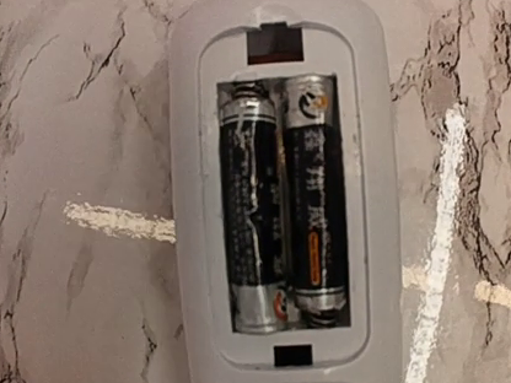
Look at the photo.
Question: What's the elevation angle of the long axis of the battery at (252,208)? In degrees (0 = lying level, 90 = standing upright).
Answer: 6 degrees.

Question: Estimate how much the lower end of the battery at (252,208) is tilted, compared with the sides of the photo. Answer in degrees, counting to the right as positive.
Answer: 4

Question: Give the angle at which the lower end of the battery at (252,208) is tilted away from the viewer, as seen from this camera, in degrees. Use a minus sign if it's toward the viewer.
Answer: -2

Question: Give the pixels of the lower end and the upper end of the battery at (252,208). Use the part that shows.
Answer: (261,333) and (245,83)

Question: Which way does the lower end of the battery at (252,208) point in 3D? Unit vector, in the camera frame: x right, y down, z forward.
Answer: x=0.06, y=1.00, z=-0.06

